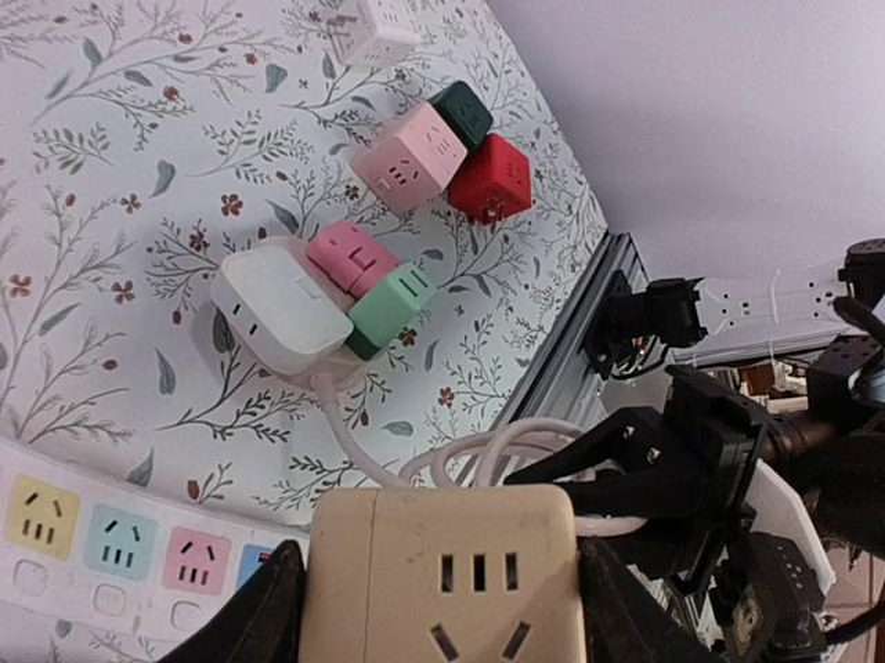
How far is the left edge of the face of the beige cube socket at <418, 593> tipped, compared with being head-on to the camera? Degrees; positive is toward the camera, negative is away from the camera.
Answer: -5
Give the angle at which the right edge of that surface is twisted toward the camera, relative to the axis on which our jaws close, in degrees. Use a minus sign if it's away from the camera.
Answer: 2
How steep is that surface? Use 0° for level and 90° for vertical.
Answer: 50°.
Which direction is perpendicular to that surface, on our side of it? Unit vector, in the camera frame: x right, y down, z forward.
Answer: [-0.03, -0.53, -0.85]
